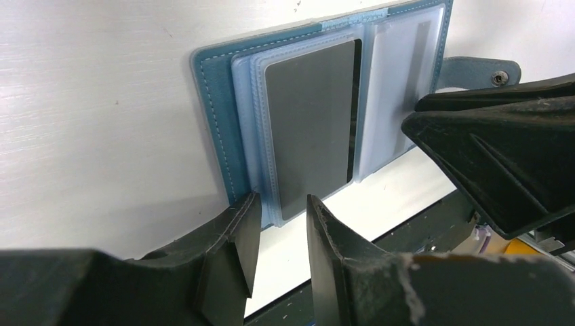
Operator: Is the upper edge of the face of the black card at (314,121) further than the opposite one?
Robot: No.
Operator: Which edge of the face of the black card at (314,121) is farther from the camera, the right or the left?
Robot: Right.
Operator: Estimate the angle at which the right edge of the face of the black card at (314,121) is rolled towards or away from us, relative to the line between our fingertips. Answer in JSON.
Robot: {"direction": "away", "degrees": 36}
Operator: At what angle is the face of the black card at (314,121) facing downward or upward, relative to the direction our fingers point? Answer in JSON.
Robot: {"direction": "up", "degrees": 18}
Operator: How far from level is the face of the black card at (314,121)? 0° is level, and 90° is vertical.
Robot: 2 deg.
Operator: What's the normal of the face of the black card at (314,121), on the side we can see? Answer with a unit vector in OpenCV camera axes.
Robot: [0.57, 0.43, -0.70]
